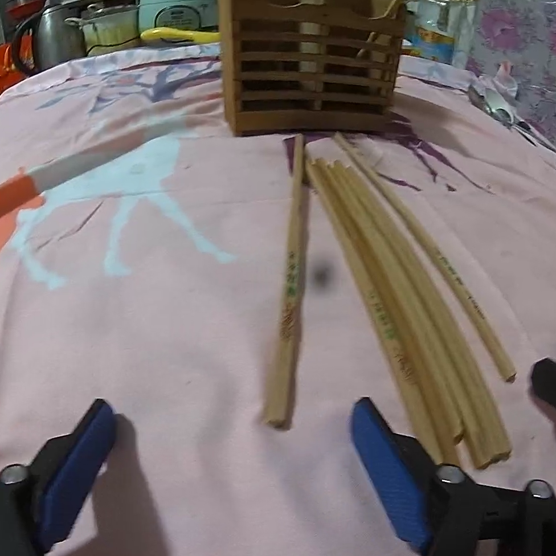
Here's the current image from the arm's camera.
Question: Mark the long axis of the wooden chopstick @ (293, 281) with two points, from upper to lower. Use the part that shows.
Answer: (301, 134) and (278, 428)

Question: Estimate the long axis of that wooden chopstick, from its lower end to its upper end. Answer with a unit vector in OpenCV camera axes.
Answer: (0.09, -0.72, 0.69)

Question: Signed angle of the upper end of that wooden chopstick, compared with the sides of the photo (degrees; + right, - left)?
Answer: 4

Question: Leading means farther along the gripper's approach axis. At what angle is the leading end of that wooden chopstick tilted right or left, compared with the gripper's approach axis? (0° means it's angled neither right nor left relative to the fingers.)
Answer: 12° right

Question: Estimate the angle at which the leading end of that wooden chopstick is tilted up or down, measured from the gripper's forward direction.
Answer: 37° up

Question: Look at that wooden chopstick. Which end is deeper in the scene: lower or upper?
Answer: upper

